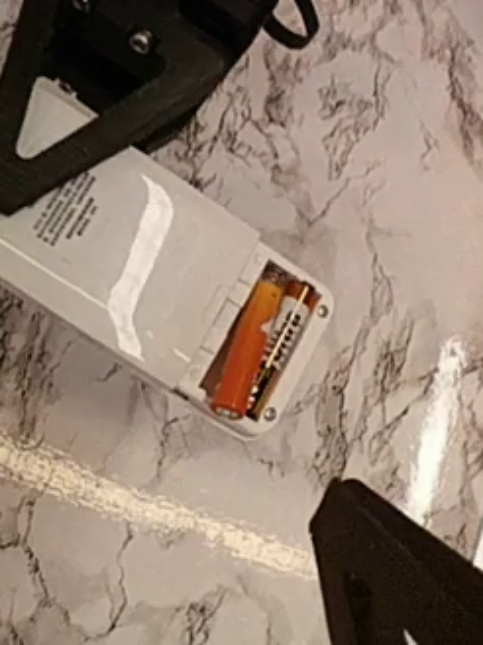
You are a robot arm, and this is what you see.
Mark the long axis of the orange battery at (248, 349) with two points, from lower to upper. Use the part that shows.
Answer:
(224, 416) and (269, 280)
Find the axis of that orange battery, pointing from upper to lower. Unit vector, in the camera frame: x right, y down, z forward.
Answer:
(-0.29, 0.90, -0.32)
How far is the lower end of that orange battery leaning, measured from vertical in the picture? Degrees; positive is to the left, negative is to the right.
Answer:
18
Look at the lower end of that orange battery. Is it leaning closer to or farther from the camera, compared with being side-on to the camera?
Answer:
closer
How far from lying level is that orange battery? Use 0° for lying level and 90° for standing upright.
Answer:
0 degrees
